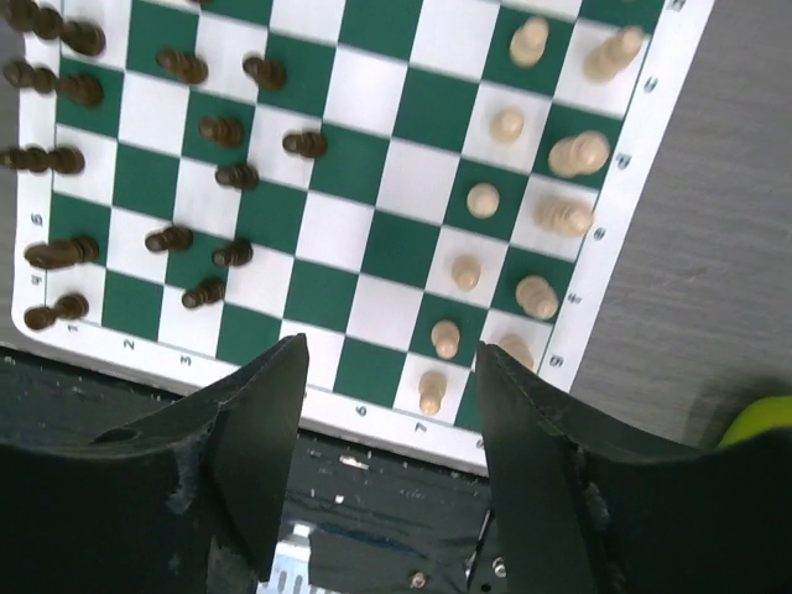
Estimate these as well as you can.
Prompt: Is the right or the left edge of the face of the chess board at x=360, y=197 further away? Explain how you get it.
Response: Normal (right, down, forward): [-0.10, 0.23, -0.97]
Result: The left edge

